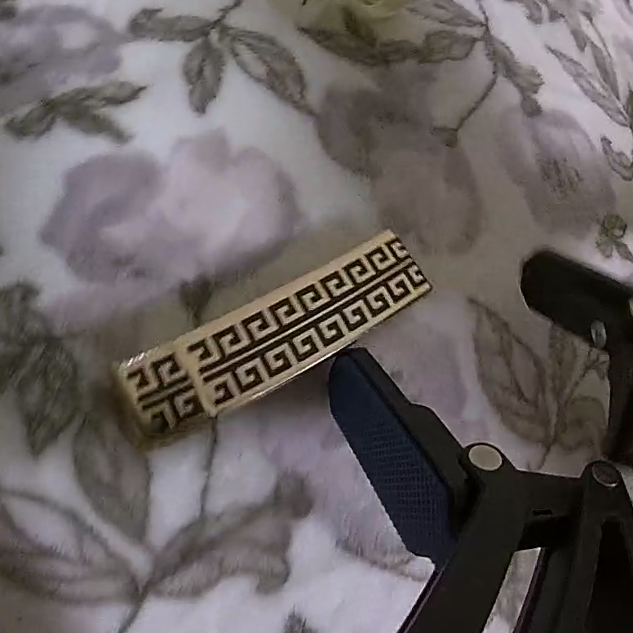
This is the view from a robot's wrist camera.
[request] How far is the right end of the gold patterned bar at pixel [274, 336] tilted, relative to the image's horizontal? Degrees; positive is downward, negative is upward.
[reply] -29
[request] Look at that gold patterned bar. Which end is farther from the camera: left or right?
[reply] right
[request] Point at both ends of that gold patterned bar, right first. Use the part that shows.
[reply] [412, 251] and [128, 411]
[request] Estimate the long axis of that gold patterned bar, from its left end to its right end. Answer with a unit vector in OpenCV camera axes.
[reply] [0.78, -0.45, 0.45]
